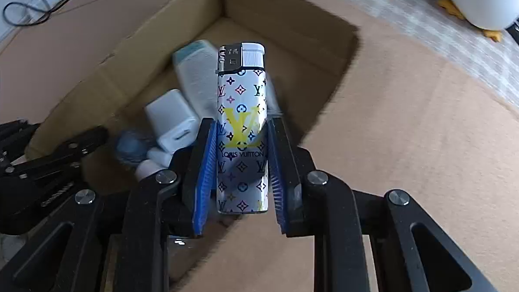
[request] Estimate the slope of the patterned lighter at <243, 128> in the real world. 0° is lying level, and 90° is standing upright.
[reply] 17 degrees
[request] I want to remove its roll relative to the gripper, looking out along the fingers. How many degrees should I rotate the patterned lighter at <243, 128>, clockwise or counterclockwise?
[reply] turn it 1 degree CW
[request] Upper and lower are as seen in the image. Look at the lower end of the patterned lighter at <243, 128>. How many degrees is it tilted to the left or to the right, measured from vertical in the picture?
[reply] 1 degree right
